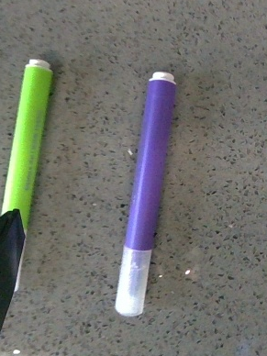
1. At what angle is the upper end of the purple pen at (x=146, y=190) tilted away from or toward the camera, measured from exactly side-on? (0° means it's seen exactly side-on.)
toward by 4 degrees
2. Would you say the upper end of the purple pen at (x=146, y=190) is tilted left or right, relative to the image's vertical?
right
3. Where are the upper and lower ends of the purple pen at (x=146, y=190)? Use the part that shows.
(x=163, y=72) and (x=127, y=316)
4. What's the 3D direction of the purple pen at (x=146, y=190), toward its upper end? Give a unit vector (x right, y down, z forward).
[0.15, -0.99, -0.04]
